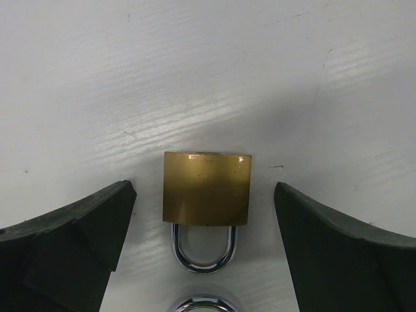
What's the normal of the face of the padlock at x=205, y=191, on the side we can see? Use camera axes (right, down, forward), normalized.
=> [0.08, 0.08, -0.99]
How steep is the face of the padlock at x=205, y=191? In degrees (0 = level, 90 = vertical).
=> 5 degrees
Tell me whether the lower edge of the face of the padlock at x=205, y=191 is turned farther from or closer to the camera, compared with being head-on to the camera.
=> farther from the camera
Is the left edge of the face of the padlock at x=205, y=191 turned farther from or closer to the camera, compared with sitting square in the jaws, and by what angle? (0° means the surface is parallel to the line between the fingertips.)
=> closer to the camera by 6 degrees
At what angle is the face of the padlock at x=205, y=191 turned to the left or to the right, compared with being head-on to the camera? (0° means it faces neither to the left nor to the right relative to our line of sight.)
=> to the right by 4 degrees
